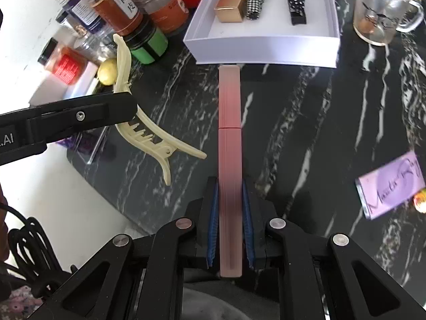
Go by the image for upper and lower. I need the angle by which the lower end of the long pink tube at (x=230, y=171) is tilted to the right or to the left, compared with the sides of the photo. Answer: right by 1 degree
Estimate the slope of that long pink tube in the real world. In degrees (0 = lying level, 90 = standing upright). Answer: 12 degrees
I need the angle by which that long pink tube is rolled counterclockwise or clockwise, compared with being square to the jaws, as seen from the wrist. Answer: CCW by 2 degrees
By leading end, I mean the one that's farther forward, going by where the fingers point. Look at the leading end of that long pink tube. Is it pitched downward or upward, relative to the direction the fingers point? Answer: up
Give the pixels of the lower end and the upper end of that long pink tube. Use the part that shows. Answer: (x=233, y=277) and (x=228, y=65)
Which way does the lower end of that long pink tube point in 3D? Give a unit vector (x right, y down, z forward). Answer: [0.02, 1.00, 0.01]
